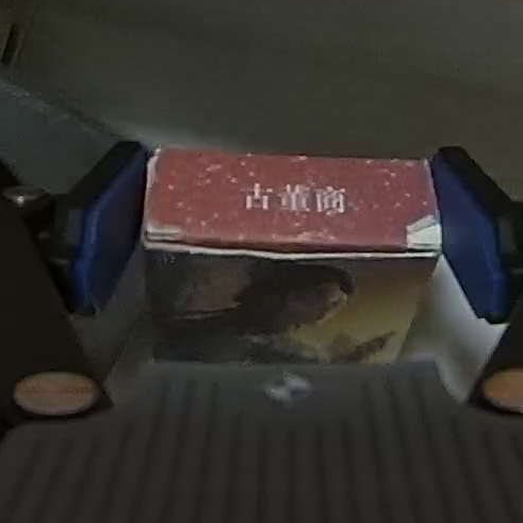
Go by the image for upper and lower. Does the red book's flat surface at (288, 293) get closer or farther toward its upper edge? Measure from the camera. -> Closer
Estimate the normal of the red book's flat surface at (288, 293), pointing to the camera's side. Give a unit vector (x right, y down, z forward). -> (0.04, 0.80, -0.61)
